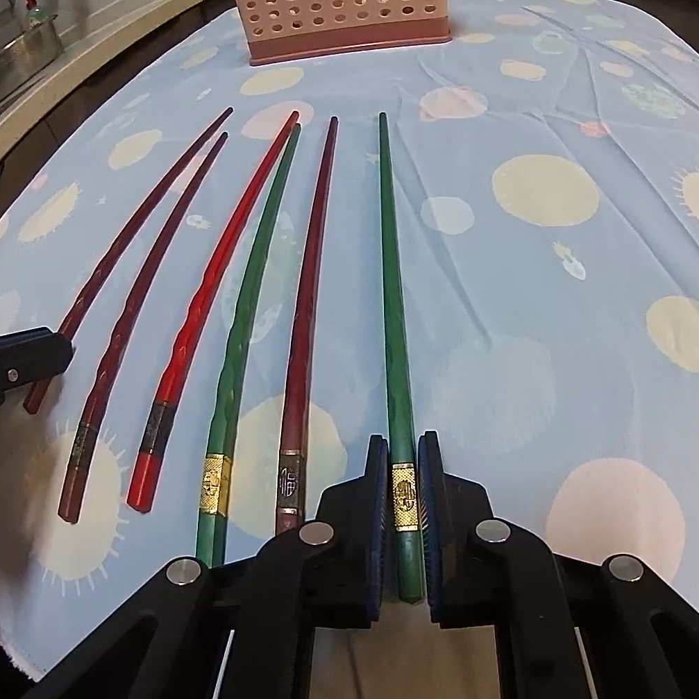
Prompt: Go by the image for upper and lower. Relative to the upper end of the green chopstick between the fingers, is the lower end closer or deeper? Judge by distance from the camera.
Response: closer

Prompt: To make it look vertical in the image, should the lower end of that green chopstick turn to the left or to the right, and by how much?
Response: turn it 3 degrees left

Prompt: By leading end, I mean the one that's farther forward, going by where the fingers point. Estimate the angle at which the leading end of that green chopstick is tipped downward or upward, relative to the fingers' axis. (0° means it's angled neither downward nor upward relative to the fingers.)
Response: 43 degrees up

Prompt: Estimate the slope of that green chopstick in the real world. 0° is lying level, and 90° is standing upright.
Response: 1 degree

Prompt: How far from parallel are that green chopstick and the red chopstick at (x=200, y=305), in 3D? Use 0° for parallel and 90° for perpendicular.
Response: 9 degrees

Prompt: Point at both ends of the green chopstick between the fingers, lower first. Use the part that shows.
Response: (x=411, y=602) and (x=382, y=112)

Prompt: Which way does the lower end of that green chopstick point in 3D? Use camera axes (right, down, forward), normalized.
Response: x=-0.01, y=0.85, z=-0.53

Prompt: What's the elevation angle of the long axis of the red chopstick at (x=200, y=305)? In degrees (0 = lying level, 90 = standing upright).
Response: 0 degrees

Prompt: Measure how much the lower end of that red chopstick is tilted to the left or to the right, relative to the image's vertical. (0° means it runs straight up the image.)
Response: 22 degrees left

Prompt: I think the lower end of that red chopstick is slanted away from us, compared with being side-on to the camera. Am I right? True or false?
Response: false

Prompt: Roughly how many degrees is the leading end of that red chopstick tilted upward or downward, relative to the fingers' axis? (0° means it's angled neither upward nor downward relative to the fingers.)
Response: 44 degrees up

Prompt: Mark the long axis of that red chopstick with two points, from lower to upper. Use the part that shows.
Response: (x=137, y=511) and (x=297, y=111)

